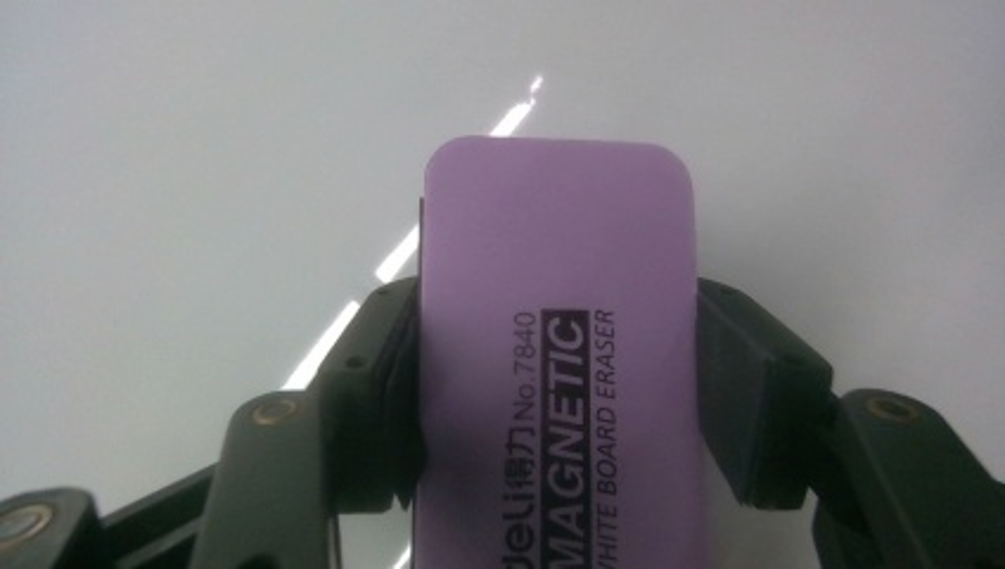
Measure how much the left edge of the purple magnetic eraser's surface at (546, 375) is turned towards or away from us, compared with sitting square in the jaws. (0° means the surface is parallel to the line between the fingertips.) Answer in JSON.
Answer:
{"direction": "towards", "degrees": 2}
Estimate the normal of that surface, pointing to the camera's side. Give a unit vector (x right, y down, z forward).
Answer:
[0.03, -0.12, -0.99]
